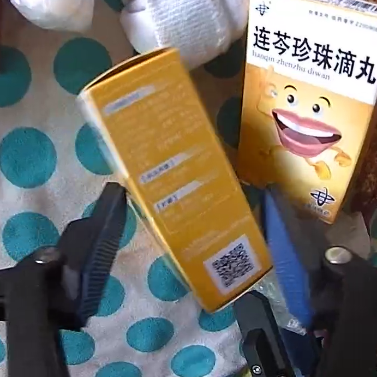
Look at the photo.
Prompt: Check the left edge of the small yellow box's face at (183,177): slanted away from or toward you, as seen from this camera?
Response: toward

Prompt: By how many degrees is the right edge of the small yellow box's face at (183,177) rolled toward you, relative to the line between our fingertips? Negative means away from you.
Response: -21

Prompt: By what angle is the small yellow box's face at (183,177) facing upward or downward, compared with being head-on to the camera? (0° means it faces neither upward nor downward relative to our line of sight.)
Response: 11° down

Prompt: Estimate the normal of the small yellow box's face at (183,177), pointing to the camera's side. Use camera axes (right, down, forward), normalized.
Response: (0.37, 0.21, -0.91)

